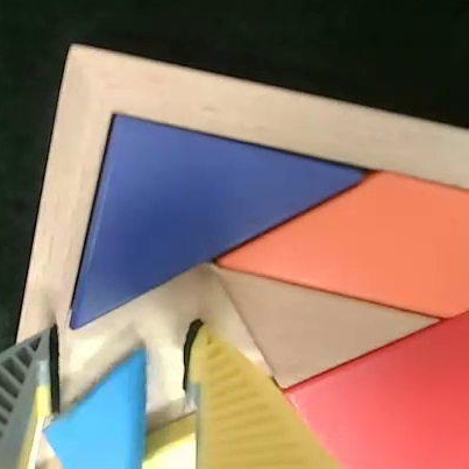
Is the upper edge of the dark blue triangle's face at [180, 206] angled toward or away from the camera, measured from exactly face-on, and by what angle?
Toward by 18 degrees
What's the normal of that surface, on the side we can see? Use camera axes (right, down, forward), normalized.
x=0.16, y=0.35, z=-0.92
